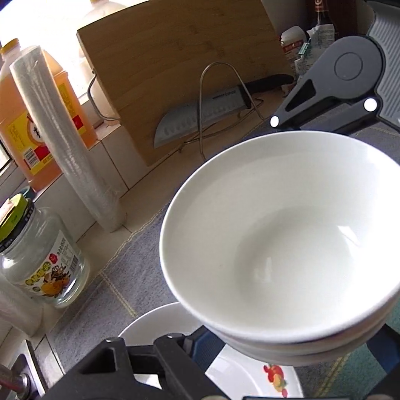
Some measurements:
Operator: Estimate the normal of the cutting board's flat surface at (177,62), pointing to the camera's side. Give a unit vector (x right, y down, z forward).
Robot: (0.47, 0.05, -0.88)
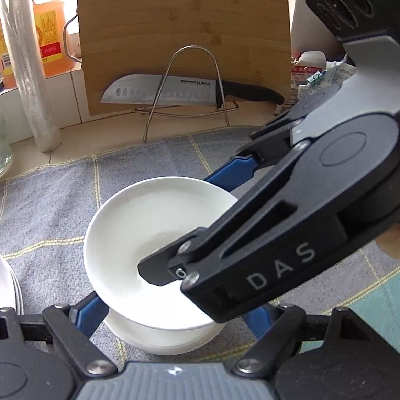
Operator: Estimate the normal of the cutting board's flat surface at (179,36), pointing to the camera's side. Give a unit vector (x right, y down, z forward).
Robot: (0.34, 0.44, -0.83)
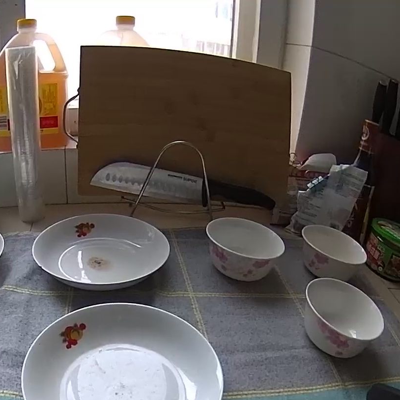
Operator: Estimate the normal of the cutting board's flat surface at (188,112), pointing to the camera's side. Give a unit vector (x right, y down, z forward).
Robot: (0.26, 0.10, -0.96)
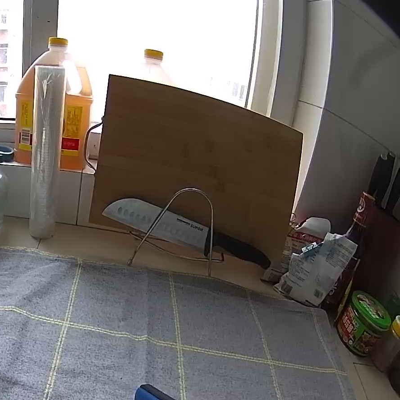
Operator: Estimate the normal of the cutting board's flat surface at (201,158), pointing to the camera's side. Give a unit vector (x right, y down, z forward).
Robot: (0.27, 0.07, -0.96)
